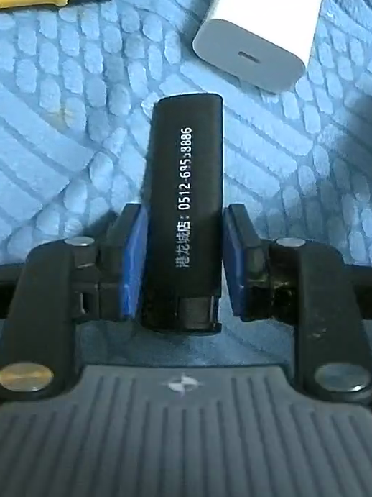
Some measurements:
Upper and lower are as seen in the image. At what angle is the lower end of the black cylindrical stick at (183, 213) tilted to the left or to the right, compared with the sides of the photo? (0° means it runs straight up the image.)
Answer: 2° to the left.
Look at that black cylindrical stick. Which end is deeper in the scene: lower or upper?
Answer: The upper end.
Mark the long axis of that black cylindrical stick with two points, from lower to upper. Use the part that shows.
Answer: (179, 333) and (187, 91)
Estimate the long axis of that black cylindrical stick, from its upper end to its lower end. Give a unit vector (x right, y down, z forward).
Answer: [-0.02, 0.93, -0.36]
